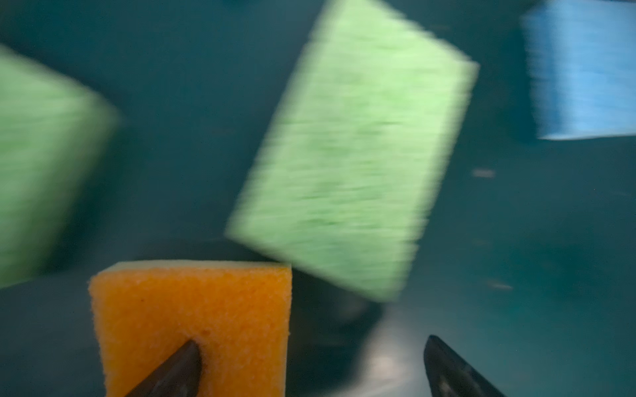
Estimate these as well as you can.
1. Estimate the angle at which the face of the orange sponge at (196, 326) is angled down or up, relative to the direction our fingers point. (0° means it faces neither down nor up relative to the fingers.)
22 degrees up
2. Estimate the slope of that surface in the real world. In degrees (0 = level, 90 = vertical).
9 degrees
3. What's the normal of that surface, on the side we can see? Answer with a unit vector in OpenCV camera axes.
(0.13, 0.01, -0.99)
